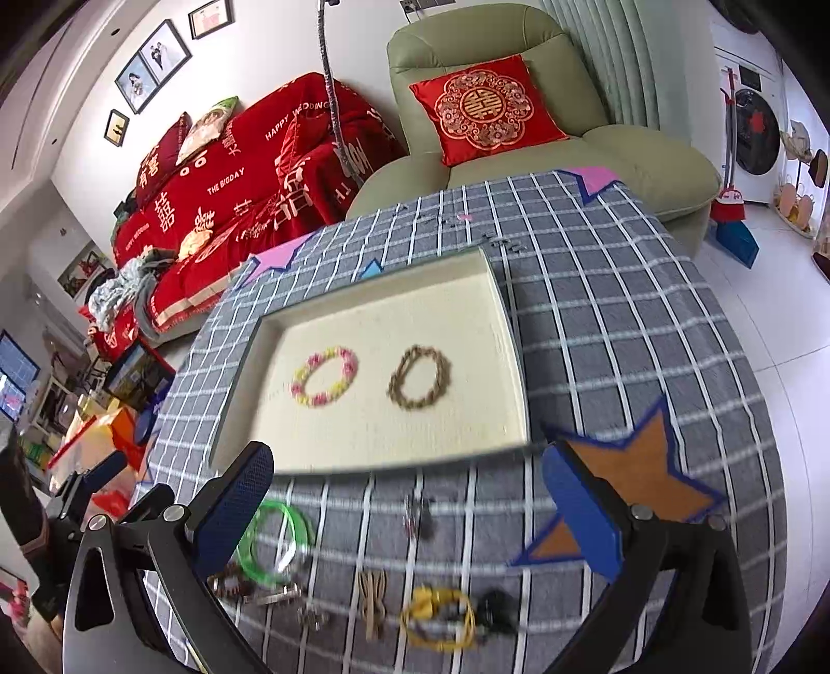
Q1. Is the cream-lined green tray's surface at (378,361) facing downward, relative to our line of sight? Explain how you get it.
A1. Normal (right, down, forward): [-0.32, -0.63, -0.71]
Result: nope

